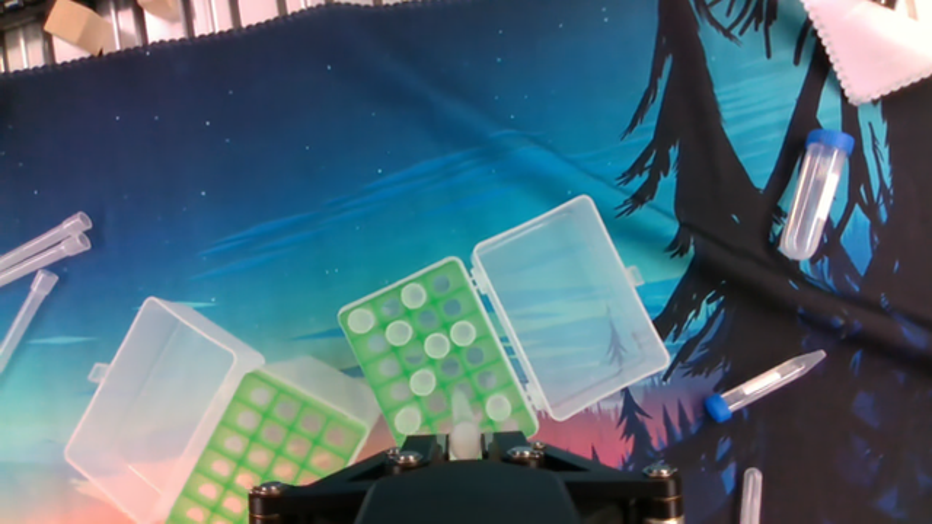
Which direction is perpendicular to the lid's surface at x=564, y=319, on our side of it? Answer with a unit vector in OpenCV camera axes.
[-0.02, -0.03, -1.00]
